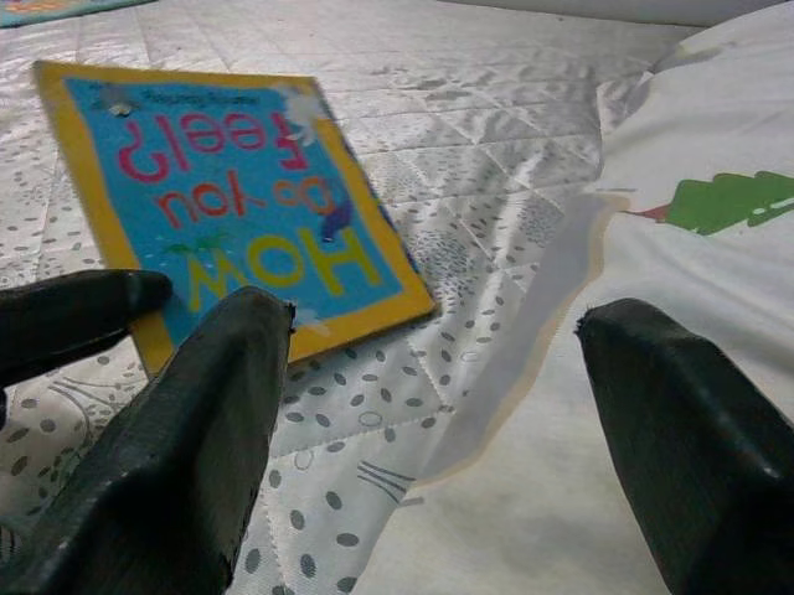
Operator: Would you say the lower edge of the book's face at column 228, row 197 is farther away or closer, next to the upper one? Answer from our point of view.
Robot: closer
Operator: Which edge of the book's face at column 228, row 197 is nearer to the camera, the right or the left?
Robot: the left edge
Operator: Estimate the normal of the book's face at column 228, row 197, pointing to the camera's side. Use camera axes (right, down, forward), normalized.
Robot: x=0.50, y=-0.42, z=-0.76
